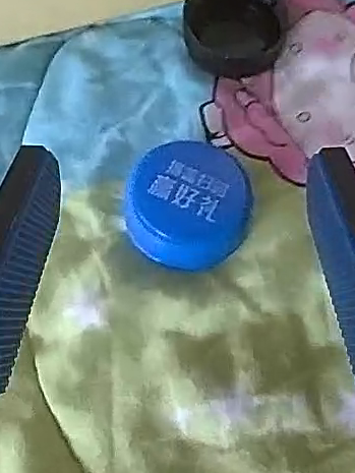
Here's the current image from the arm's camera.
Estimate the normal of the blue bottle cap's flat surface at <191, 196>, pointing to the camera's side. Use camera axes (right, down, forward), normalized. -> x=0.07, y=-0.39, z=-0.92
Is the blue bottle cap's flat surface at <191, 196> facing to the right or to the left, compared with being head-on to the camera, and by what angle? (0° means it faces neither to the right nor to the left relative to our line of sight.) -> to the right by 6 degrees
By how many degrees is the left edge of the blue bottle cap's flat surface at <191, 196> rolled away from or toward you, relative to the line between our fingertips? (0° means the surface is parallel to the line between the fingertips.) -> toward me by 4 degrees
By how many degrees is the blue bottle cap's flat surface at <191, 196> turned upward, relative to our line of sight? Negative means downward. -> 27
